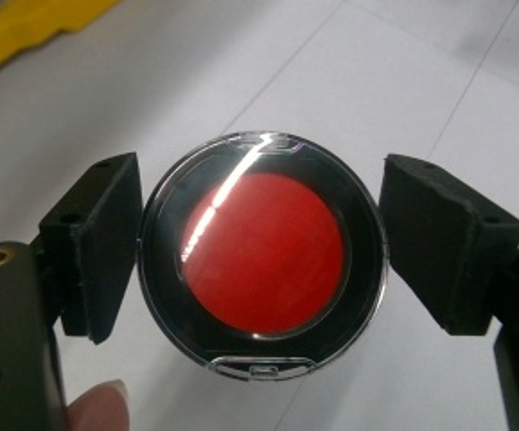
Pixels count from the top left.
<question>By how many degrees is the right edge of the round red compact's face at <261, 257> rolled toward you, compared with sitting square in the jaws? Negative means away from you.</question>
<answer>0</answer>
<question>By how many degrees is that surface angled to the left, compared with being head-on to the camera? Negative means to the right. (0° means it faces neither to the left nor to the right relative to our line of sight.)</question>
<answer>-4</answer>
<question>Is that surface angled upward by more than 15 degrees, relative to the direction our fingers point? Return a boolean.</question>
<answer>true</answer>
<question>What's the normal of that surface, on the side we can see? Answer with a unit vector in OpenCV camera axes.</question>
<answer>(0.07, -0.24, -0.97)</answer>
